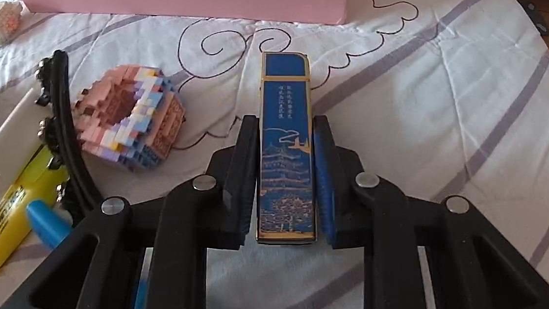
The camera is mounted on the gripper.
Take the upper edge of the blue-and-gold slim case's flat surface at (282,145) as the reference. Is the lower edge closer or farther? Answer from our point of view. Closer.
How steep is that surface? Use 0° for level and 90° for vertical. 4°.
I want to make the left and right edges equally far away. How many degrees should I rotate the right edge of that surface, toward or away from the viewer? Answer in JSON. {"turn": "none", "degrees": 0}
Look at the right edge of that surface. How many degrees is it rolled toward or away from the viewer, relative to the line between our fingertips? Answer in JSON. {"direction": "toward", "degrees": 1}
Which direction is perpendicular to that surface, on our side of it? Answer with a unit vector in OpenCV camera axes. x=-0.03, y=-0.41, z=-0.91
